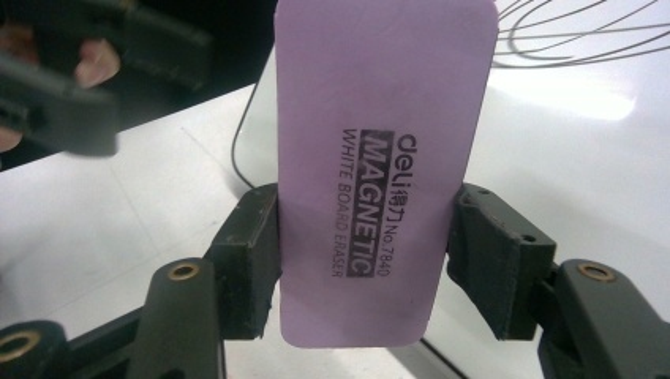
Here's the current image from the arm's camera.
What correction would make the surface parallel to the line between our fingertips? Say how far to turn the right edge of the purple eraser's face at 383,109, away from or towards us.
Turn it 3° towards us

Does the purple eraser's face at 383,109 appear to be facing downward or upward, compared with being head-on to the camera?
Down

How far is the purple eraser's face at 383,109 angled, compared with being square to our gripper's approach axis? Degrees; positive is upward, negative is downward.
-7

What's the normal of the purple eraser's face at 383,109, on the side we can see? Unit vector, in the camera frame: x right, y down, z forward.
x=0.05, y=0.42, z=-0.90

